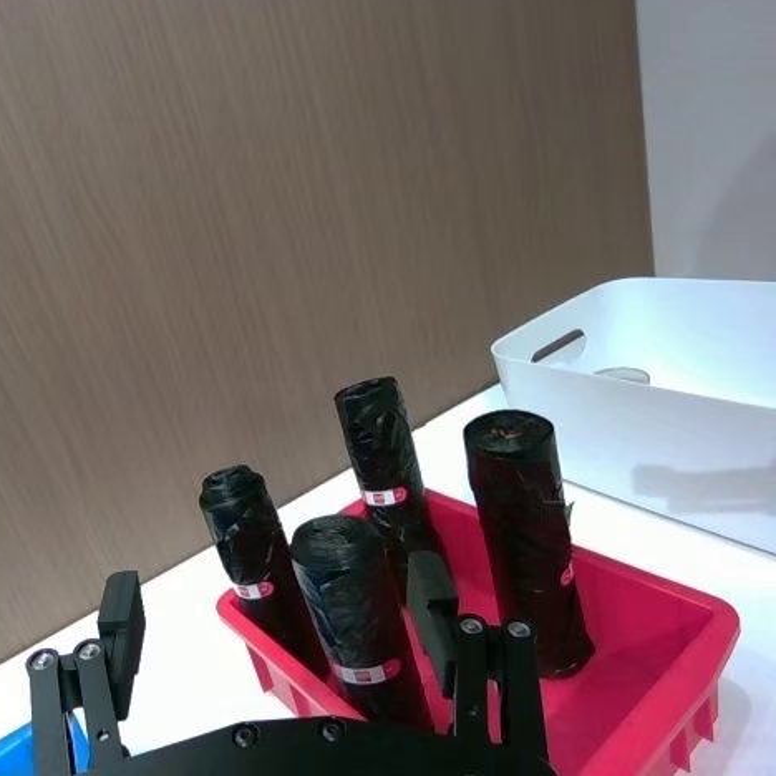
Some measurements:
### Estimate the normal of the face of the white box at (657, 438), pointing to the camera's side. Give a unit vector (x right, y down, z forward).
x=-0.75, y=0.46, z=-0.46

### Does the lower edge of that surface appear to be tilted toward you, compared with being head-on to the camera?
no

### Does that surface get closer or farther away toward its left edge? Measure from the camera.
farther away

